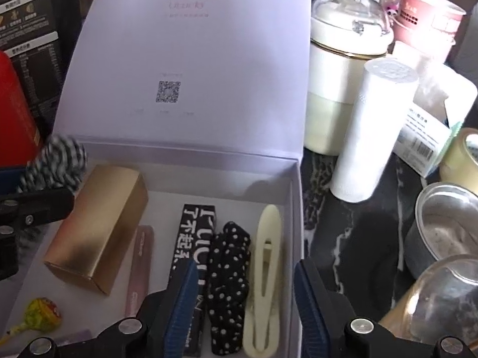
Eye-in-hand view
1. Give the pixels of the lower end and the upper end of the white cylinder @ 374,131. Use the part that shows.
346,202 and 398,59
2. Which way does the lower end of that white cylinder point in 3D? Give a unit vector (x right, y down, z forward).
(-0.02, 0.69, 0.72)
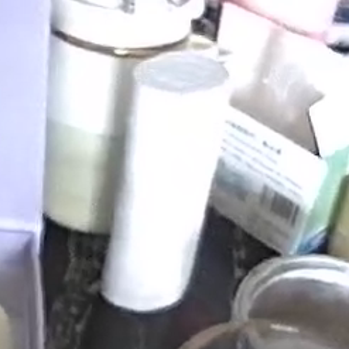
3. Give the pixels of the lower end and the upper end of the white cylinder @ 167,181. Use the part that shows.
140,312 and 190,49
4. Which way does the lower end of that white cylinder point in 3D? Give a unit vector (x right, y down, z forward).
(-0.16, 0.84, 0.51)
